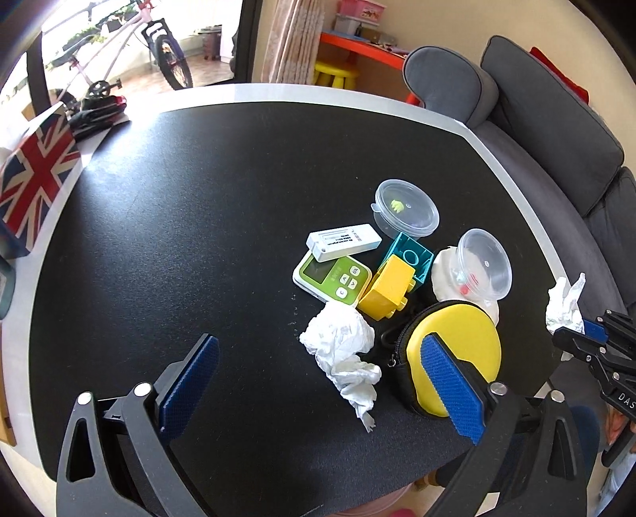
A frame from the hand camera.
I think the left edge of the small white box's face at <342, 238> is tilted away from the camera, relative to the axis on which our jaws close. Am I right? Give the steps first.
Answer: Normal (right, down, forward): [0.28, -0.61, -0.74]
Line between the fingertips: [1.00, 0.01, 0.00]
Result: no
